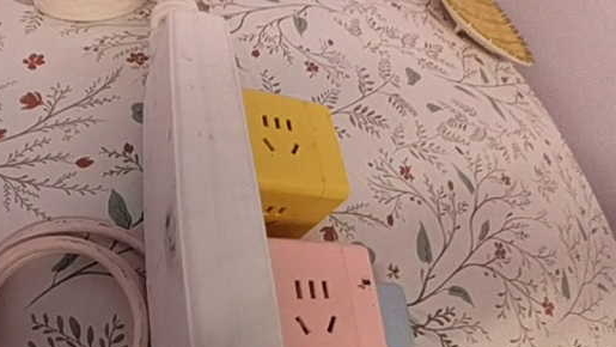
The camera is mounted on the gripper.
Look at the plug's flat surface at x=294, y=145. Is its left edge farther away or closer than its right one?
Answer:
closer
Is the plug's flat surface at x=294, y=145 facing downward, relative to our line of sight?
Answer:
nope
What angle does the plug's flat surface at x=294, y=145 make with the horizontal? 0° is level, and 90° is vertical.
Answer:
5 deg
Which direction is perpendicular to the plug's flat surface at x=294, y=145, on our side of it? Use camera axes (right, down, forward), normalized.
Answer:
[0.48, -0.52, -0.71]
